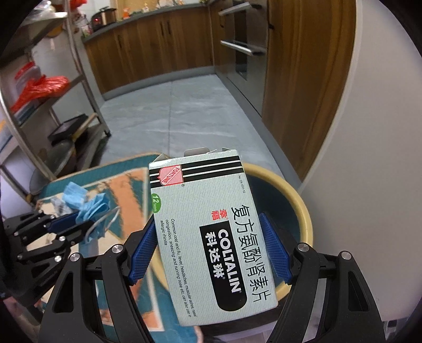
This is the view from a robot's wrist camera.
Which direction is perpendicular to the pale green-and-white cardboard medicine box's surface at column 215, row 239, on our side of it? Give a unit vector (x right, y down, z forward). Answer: x=0.04, y=-0.46, z=-0.89
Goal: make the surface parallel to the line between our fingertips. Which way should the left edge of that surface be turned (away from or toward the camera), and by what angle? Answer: turn it away from the camera by 2 degrees
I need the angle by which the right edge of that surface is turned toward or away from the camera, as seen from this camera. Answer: away from the camera by 4 degrees
